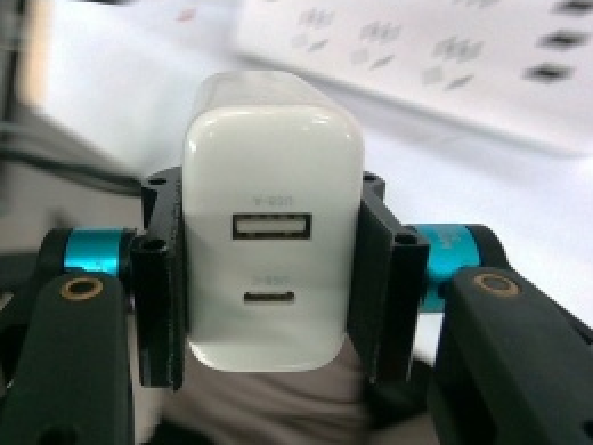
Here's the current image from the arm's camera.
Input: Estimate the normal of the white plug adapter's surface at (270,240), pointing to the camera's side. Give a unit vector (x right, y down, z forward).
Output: [0.14, 0.34, -0.93]
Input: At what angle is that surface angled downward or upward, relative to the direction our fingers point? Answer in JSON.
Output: {"direction": "down", "degrees": 1}
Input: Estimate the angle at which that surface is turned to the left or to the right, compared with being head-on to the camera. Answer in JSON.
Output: {"direction": "right", "degrees": 6}
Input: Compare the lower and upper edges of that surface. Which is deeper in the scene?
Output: lower
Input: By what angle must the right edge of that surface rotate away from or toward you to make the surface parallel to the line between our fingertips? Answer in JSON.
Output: {"turn": "away", "degrees": 2}
